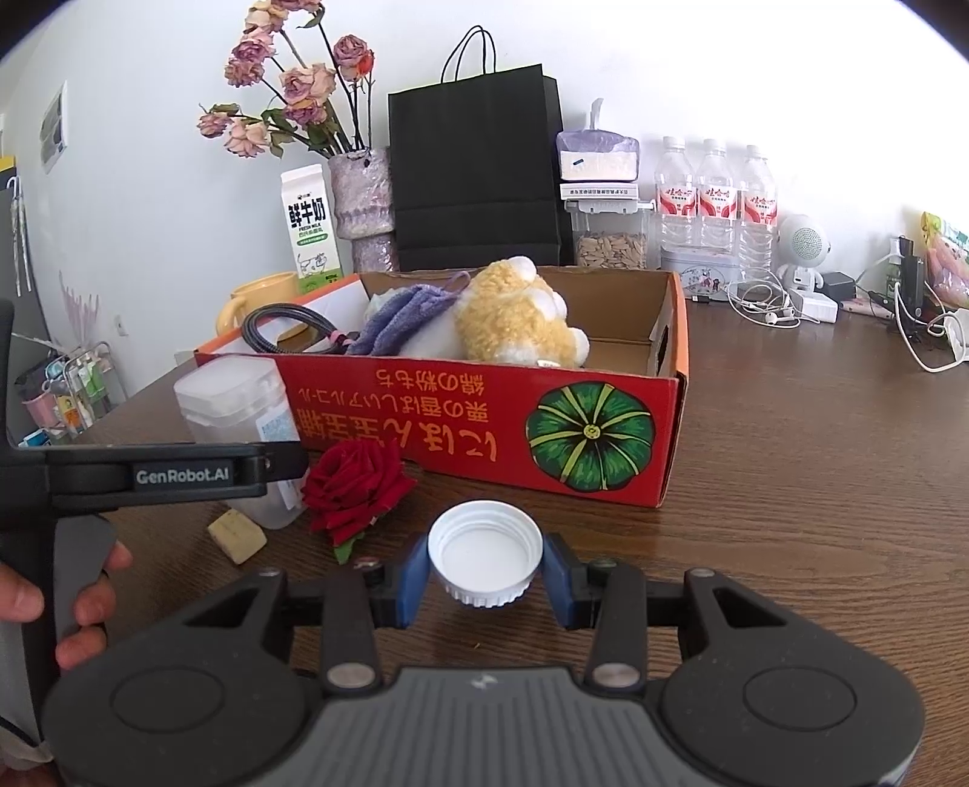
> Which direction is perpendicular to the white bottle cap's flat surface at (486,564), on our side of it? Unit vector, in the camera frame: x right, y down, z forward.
(-0.04, -0.86, -0.51)
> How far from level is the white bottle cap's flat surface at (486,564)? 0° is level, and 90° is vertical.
5°
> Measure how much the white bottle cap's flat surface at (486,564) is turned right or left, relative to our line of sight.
3° left
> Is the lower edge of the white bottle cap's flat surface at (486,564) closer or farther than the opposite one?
closer
